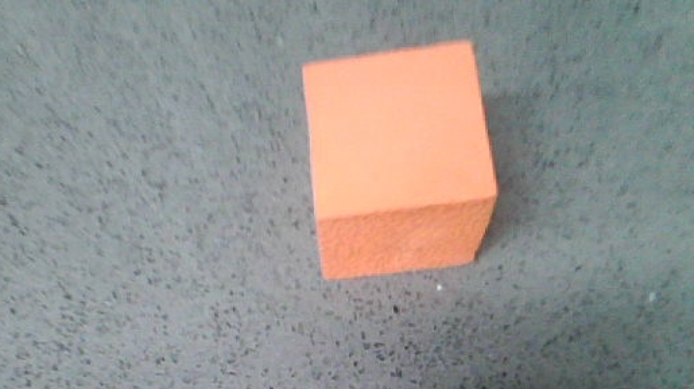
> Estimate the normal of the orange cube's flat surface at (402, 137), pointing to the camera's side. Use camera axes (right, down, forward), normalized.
(-0.03, -0.47, -0.88)
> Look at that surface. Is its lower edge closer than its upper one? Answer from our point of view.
Yes
